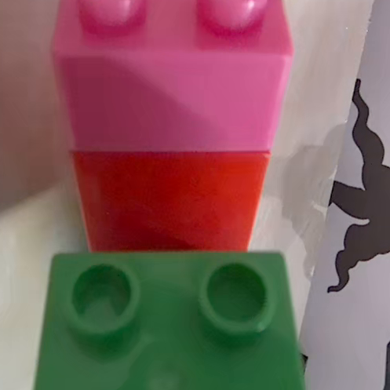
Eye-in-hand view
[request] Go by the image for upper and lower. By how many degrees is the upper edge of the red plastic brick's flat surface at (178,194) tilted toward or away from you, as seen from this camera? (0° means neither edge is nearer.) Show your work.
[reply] Normal (right, down, forward): (0.06, 0.78, -0.62)
Result: Toward by 52 degrees.
